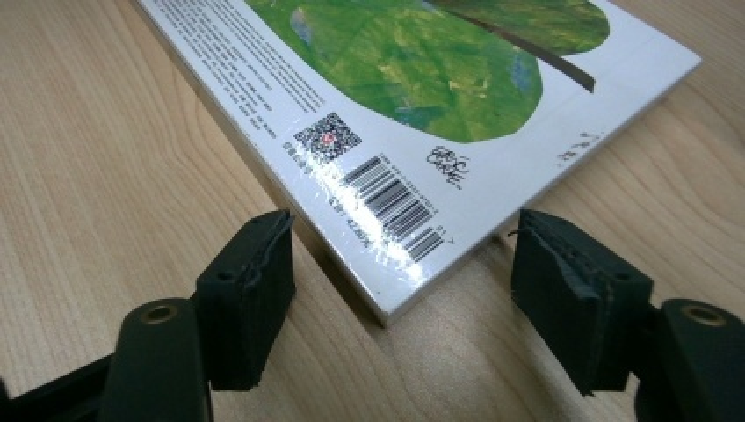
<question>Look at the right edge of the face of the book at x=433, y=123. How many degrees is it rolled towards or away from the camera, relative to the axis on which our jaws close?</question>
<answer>towards the camera by 2°</answer>
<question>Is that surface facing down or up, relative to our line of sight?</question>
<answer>up</answer>
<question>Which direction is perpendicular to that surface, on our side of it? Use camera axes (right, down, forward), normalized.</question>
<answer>(-0.03, -0.41, -0.91)</answer>
